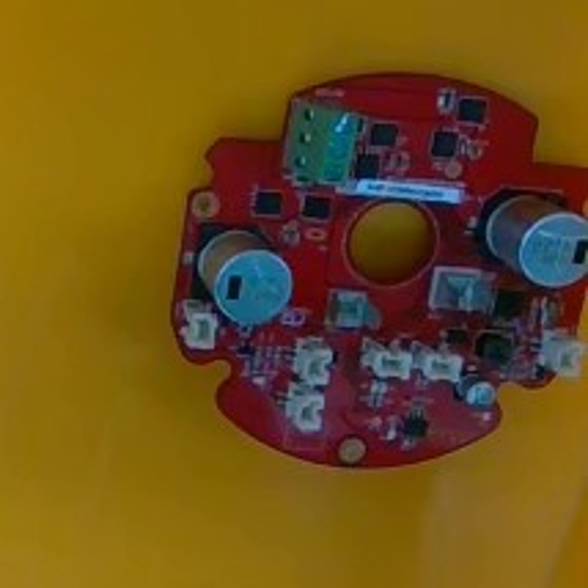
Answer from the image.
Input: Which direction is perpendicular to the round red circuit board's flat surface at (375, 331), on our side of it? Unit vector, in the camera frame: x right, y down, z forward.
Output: [0.31, 0.31, -0.90]
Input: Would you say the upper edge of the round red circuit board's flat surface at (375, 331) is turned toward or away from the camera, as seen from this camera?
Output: toward
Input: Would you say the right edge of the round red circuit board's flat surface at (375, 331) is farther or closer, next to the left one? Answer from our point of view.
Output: farther
